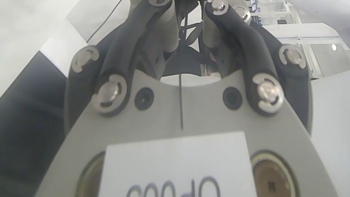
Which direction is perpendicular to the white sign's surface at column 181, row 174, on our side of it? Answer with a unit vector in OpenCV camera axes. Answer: (-0.09, -0.42, -0.90)
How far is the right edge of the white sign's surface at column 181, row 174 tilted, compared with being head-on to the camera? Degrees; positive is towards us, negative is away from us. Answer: 4
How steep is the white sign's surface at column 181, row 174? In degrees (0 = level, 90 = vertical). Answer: 79°
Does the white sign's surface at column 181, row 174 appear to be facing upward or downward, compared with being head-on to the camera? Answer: upward
